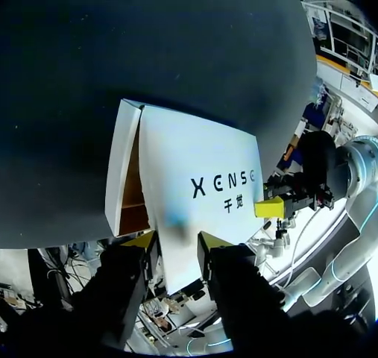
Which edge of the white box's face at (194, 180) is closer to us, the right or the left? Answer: the left edge
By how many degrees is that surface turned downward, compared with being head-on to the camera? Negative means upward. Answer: -2
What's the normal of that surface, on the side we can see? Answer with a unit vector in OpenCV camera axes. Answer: [0.69, -0.03, -0.73]
